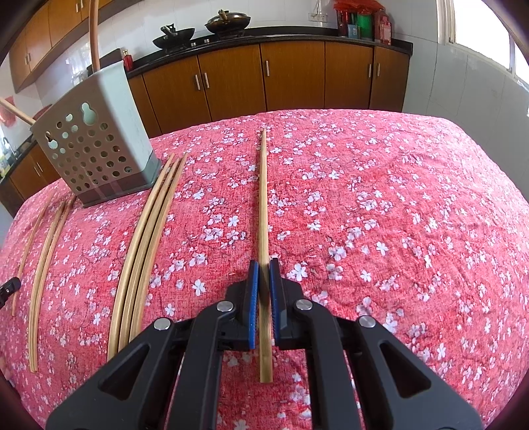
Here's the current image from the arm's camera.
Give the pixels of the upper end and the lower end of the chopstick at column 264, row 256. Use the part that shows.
column 263, row 128 and column 264, row 382
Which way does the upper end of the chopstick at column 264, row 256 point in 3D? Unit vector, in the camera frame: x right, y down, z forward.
[-0.01, -0.76, 0.64]
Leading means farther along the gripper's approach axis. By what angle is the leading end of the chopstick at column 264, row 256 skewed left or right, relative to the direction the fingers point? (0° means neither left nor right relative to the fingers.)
0°.
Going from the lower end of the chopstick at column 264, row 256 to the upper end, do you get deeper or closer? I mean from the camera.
Deeper.
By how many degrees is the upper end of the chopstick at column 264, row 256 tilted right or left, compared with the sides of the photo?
0°.
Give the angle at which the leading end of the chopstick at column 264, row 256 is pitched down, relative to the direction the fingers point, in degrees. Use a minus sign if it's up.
-35
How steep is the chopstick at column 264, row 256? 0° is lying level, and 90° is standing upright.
1°.
